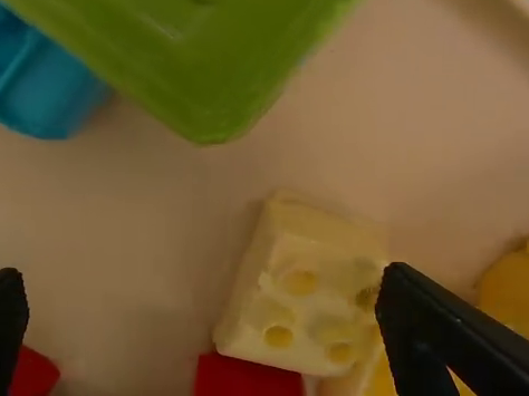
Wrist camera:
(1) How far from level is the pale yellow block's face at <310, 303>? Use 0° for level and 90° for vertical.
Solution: 2°
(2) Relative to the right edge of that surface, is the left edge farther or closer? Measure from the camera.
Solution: closer
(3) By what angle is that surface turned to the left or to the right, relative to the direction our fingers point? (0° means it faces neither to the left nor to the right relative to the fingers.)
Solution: 3° to the left
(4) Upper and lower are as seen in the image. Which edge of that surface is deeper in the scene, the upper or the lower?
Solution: the lower edge
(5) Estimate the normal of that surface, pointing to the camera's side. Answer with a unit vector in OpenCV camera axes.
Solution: (0.07, 0.45, -0.89)
